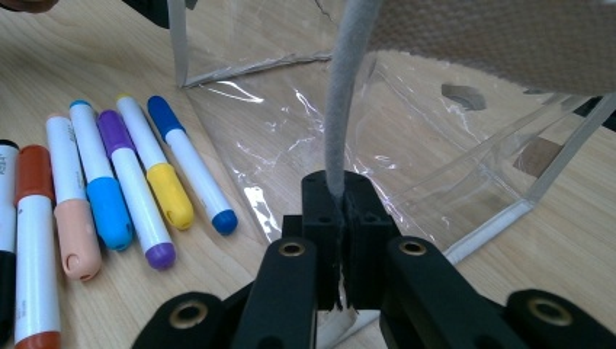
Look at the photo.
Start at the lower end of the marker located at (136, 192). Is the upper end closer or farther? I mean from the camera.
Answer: Farther.
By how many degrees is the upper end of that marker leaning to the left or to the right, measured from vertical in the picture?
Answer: 20 degrees to the left.
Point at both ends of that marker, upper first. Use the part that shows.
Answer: (106, 111) and (165, 268)
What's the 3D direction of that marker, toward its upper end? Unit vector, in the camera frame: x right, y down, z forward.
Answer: x=-0.54, y=-0.69, z=0.49
